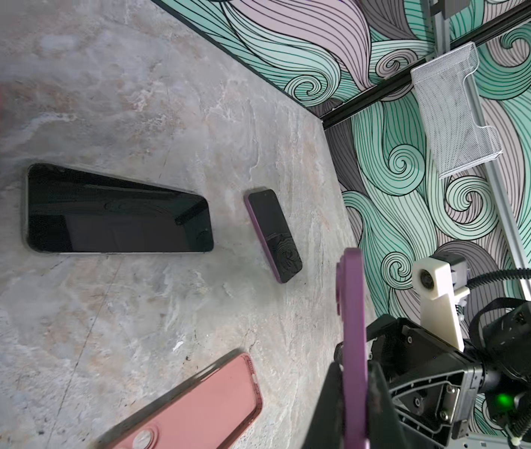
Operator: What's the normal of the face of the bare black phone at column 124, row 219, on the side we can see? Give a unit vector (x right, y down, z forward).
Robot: x=0.69, y=-0.32, z=-0.65
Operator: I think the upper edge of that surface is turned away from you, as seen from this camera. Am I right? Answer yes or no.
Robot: yes
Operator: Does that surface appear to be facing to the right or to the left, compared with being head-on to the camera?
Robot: right
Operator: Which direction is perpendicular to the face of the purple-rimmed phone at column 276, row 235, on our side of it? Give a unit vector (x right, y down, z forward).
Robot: x=0.71, y=-0.28, z=-0.65
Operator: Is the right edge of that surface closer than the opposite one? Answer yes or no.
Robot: no
